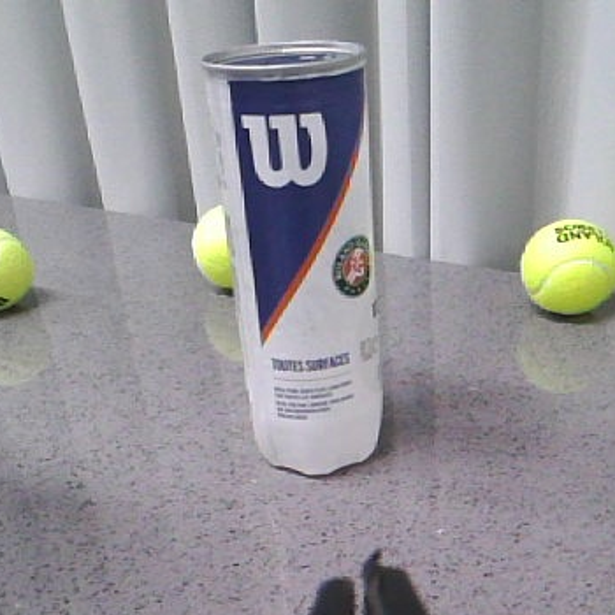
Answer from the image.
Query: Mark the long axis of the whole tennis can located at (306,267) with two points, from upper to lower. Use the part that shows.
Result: (285,43) and (325,473)
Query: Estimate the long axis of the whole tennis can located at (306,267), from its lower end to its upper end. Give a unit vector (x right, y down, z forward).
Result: [-0.08, -0.90, -0.44]
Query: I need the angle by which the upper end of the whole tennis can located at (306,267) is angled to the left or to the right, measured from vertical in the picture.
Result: to the left by 5 degrees
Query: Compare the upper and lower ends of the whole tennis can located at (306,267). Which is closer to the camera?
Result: the upper end
